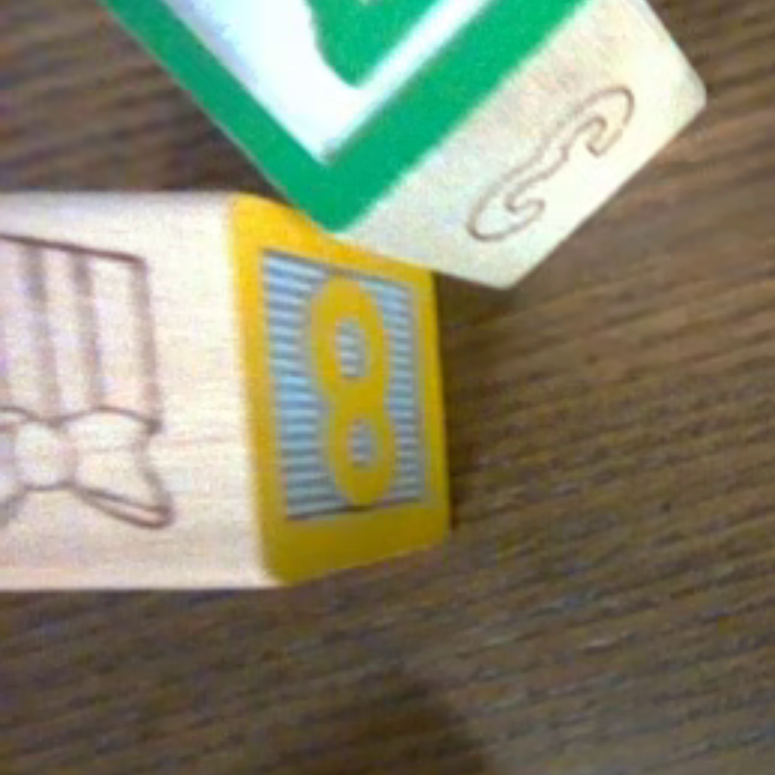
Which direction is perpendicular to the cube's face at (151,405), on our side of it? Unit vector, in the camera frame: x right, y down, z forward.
[-0.48, 0.00, -0.88]
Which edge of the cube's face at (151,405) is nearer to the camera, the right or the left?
the right edge
